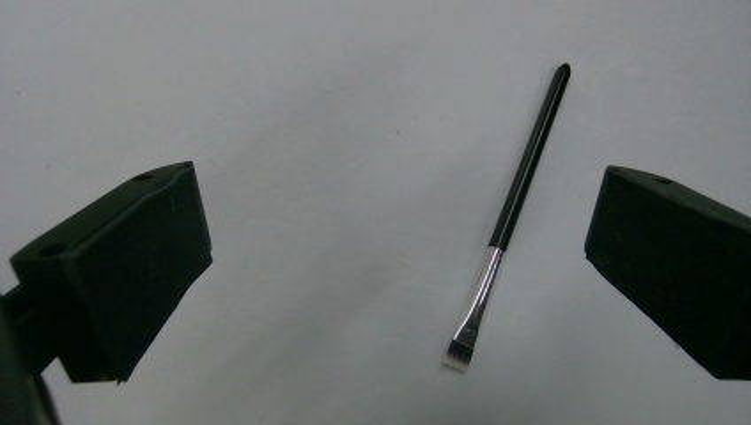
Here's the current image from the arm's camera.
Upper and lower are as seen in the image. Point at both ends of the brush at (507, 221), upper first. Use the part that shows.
(565, 64) and (453, 367)

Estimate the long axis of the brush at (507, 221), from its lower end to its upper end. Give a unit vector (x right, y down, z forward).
(0.41, -0.87, 0.27)

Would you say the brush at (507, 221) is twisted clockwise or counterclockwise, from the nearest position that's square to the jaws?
clockwise

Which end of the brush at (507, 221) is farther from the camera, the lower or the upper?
upper

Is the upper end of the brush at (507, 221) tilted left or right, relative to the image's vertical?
right

